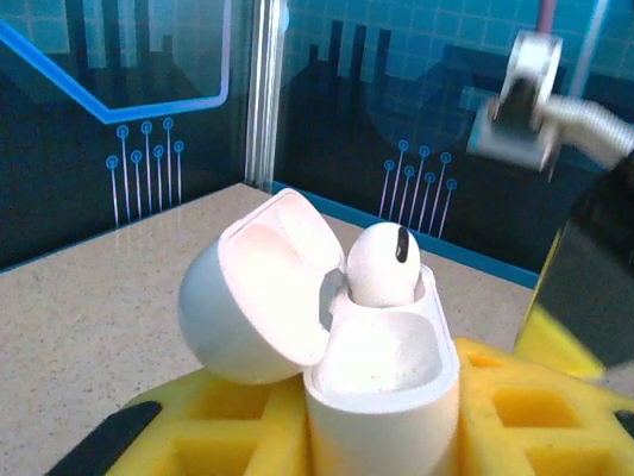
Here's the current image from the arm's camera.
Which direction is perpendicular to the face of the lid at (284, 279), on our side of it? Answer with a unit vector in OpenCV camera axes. (0.73, -0.60, -0.33)
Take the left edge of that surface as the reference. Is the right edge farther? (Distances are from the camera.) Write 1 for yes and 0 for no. 1
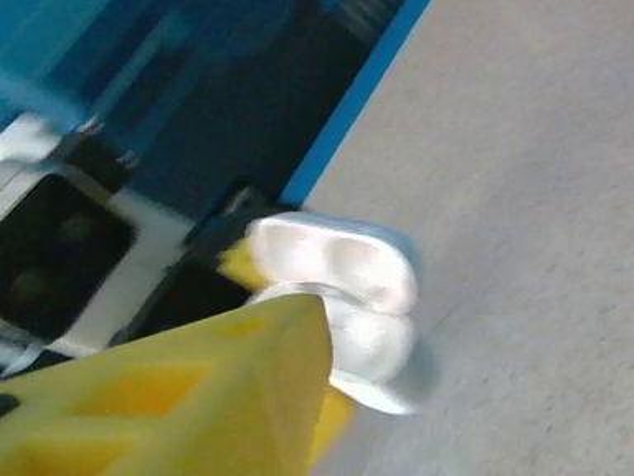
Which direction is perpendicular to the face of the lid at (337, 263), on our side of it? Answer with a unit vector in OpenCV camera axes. (-0.69, 0.34, -0.64)
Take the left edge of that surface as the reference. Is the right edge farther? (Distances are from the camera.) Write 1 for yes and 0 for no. 0
